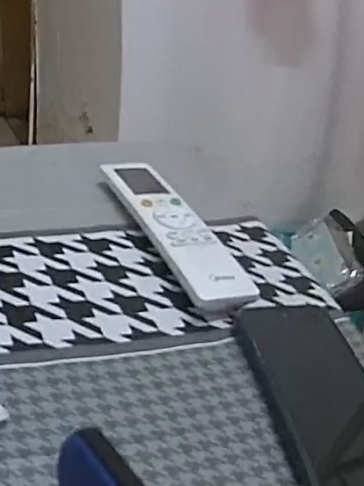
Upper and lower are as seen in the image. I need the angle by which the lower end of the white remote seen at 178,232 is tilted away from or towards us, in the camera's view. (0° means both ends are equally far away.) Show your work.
Ends: lower 239,314; upper 112,155
Axis, upper to lower (right, down, forward): x=0.44, y=0.53, z=-0.73
Result: towards us by 50 deg
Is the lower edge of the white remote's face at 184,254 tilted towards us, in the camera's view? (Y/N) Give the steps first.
Normal (right, down, forward): x=0.18, y=-0.85, z=-0.50
Result: Y
